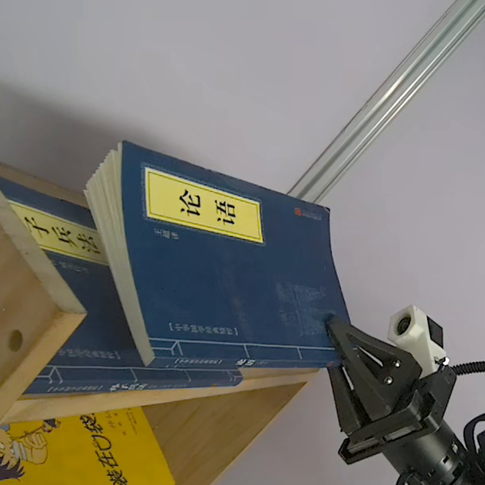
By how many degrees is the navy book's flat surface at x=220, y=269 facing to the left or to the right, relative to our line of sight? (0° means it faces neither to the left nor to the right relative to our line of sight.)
Right by 39°
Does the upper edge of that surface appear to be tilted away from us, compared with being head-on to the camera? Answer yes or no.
Yes
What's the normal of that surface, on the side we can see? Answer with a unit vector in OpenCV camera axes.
x=0.61, y=-0.41, z=-0.68
